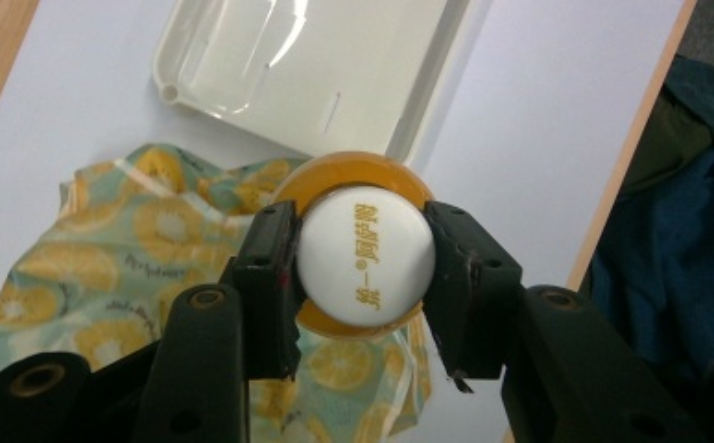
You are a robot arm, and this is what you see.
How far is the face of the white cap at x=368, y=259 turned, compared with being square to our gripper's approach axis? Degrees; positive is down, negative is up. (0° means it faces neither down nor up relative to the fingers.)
-19
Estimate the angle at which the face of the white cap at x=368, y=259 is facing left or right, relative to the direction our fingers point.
Left by 3°.
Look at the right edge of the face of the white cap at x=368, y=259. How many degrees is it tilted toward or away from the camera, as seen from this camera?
Away from the camera by 4°.
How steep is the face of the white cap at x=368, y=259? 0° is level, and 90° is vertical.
2°.
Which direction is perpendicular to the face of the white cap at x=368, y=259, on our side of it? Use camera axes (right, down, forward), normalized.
(0.04, -0.02, -1.00)
